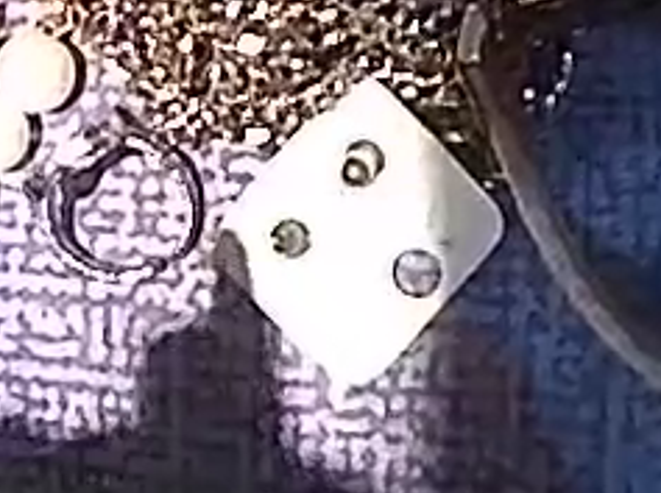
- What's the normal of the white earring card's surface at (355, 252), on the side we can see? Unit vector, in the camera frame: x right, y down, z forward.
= (-0.26, 0.08, -0.96)
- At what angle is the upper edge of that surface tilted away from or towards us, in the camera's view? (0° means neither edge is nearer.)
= 5 degrees towards
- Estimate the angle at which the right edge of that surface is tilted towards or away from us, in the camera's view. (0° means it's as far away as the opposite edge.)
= 14 degrees towards
